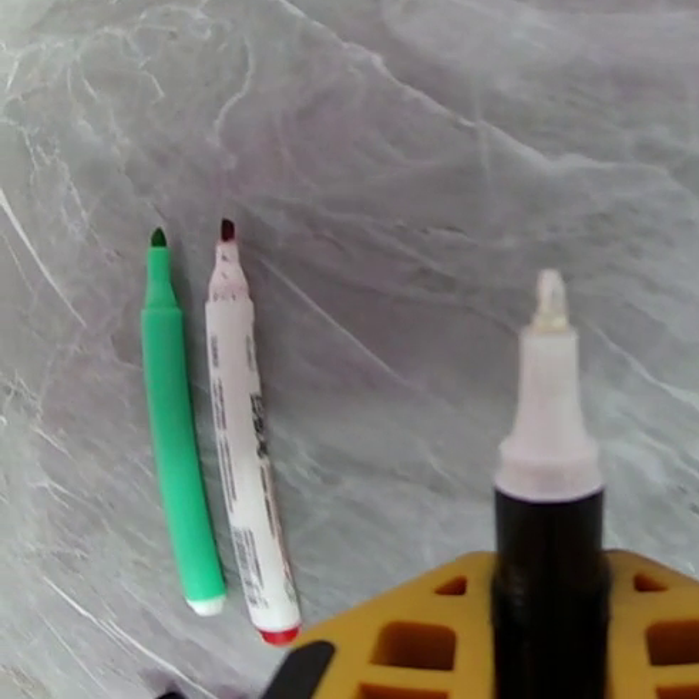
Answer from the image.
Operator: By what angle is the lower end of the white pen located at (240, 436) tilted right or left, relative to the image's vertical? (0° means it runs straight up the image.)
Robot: 8 degrees right.
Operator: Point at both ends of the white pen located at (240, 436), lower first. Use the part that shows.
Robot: (285, 645) and (226, 219)
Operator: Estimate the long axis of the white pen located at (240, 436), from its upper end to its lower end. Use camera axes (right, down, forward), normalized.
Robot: x=0.09, y=1.00, z=-0.04
